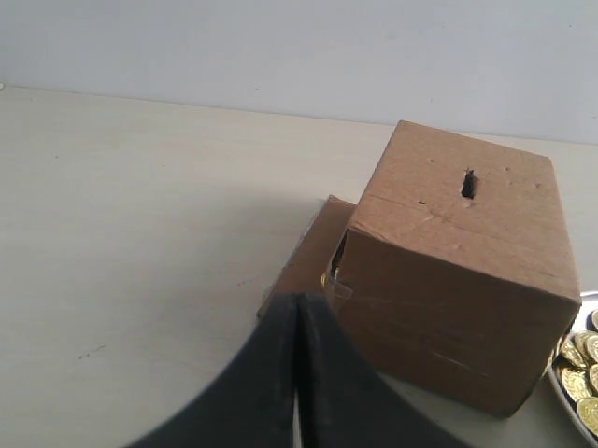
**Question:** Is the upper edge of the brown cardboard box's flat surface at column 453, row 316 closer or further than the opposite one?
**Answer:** Closer

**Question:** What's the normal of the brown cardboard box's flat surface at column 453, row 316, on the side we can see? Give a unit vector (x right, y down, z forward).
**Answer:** (-0.33, 0.50, -0.80)

